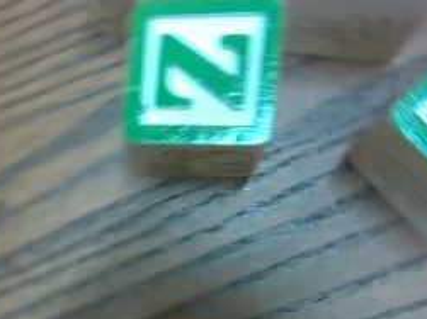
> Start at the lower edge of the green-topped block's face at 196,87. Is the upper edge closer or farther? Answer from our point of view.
farther
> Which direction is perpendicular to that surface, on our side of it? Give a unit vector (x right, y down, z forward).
(0.02, -0.22, -0.98)
